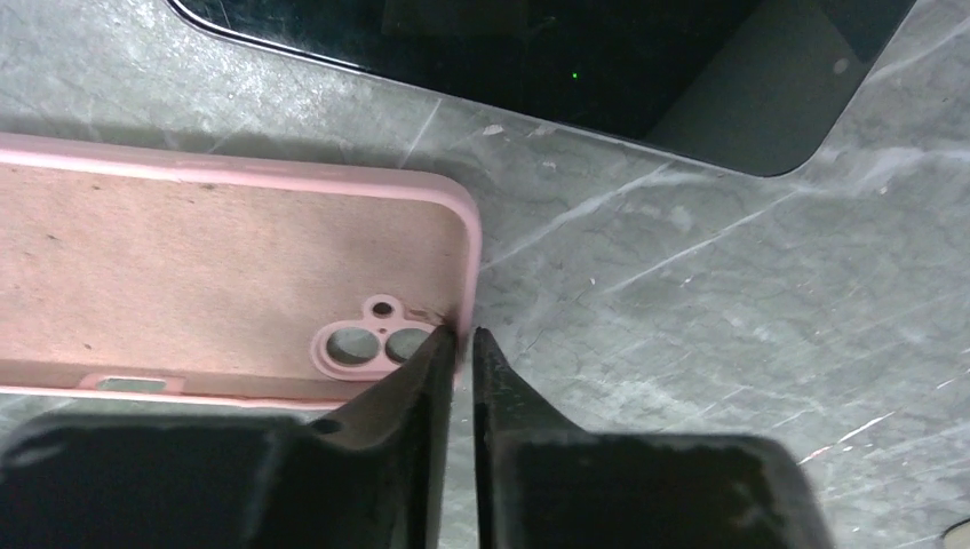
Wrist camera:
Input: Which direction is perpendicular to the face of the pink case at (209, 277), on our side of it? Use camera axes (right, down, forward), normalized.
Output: (0.06, 0.57, -0.82)
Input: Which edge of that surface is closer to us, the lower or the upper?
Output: the upper edge
